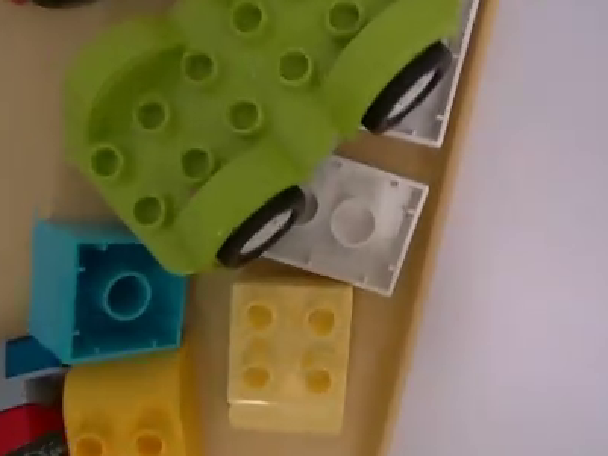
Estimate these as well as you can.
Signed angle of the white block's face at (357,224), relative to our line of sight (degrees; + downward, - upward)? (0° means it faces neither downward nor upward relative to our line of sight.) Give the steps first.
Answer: Normal (right, down, forward): [-0.04, 0.07, -1.00]
Result: 4
